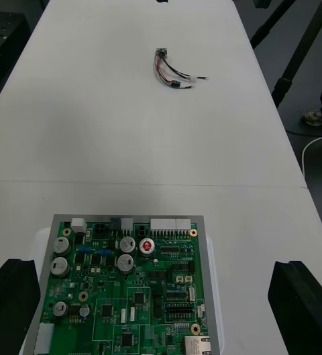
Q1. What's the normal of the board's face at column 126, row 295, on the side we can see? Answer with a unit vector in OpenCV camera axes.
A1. (0.05, -0.47, -0.88)

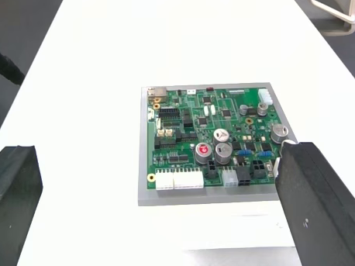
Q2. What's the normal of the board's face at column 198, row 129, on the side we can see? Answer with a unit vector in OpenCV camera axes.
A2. (0.03, -0.60, -0.80)

